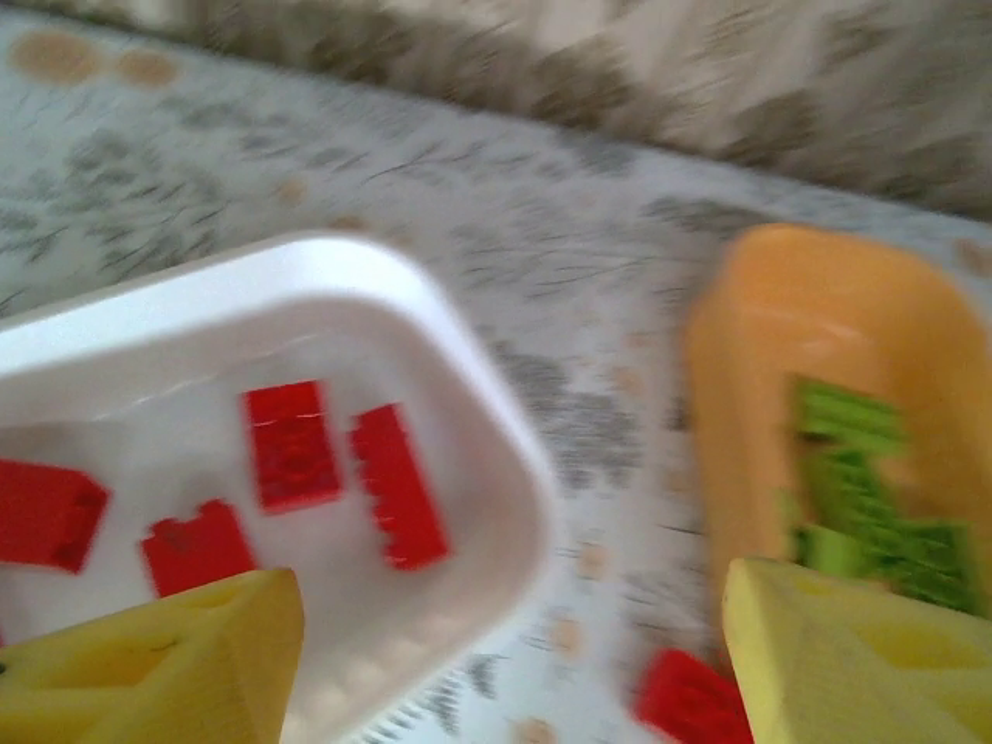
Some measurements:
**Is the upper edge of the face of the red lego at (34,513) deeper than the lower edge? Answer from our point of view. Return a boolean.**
true

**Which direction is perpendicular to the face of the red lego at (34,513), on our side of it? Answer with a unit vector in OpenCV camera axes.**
[0.26, -0.42, -0.87]

